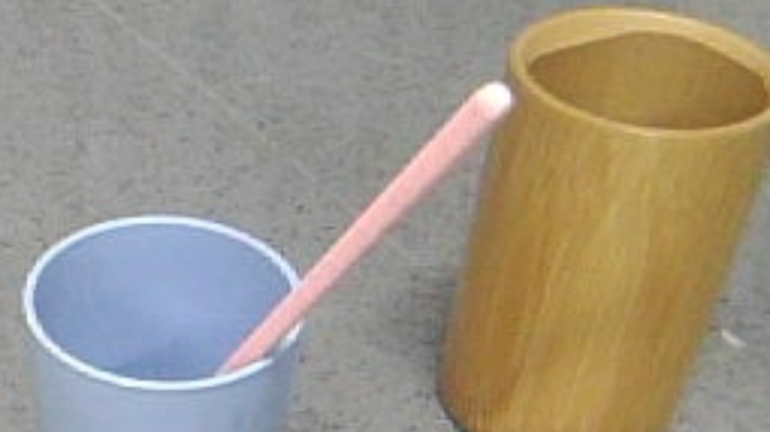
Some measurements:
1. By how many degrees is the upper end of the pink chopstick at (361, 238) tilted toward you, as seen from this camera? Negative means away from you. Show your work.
Ends: upper (506, 86); lower (226, 380)
Axis, lower to upper (right, down, forward): (0.59, -0.63, -0.50)
Result: 32
